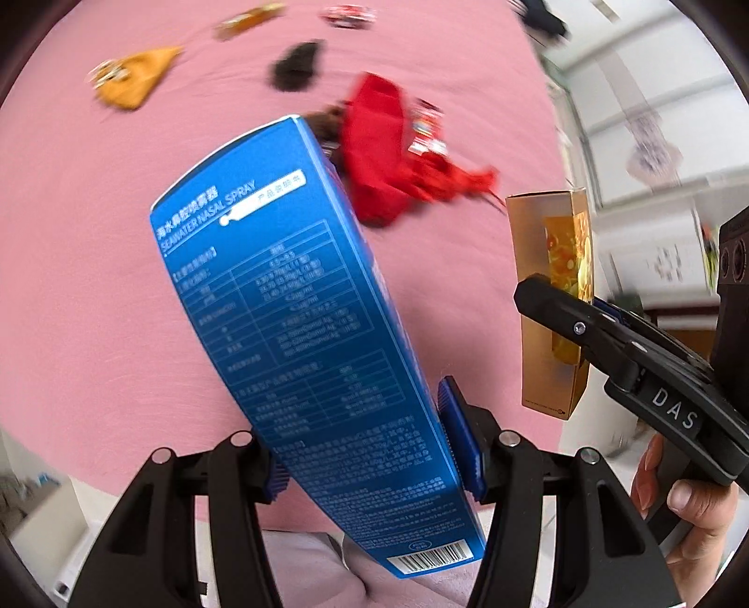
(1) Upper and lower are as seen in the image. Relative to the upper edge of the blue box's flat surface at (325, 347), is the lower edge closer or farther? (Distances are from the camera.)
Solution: Farther
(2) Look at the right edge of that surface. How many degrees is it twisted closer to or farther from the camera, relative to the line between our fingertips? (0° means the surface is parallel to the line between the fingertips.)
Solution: 0°
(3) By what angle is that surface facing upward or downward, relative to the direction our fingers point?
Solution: 1° upward
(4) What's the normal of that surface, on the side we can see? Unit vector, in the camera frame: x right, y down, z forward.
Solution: [0.02, 0.22, -0.98]
